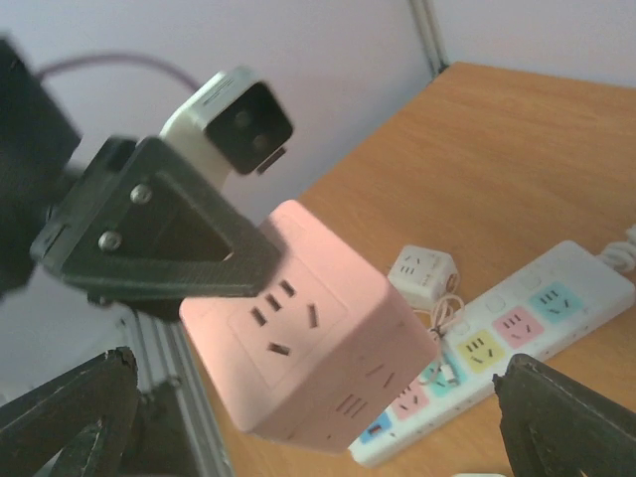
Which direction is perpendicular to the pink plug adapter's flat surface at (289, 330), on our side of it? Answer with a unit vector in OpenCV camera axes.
[-0.48, -0.48, -0.73]

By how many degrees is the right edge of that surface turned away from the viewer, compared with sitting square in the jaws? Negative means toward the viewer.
-28

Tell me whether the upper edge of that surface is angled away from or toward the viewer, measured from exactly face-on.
away from the viewer

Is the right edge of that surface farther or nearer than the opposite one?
nearer

